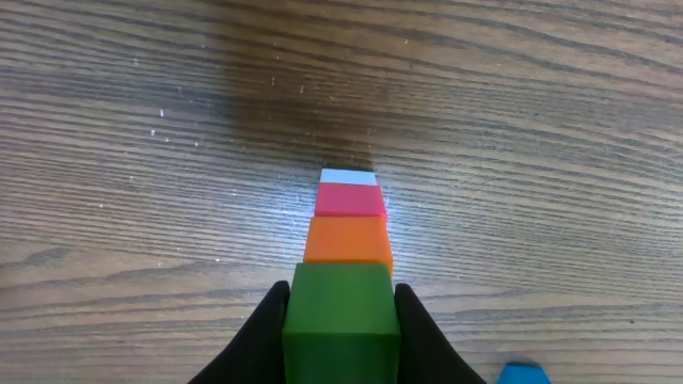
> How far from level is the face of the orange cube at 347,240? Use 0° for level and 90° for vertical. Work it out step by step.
Normal (right, down, forward): [0.00, -0.88, -0.47]
Up: [0.01, 0.38, -0.93]
Result: 84°.
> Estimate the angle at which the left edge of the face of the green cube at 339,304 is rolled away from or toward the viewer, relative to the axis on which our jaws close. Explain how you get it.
Normal (right, down, forward): [0.00, -0.87, -0.50]
Line between the fingertips: [1.00, 0.02, 0.00]
Result: 1° away.
